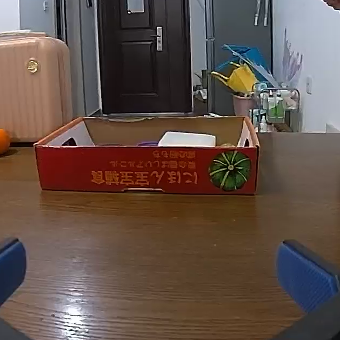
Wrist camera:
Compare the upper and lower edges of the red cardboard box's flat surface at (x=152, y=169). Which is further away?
lower
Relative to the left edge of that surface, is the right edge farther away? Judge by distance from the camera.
no
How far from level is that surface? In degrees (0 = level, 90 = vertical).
89 degrees
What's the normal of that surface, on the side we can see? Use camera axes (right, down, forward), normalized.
x=-0.12, y=0.34, z=-0.93
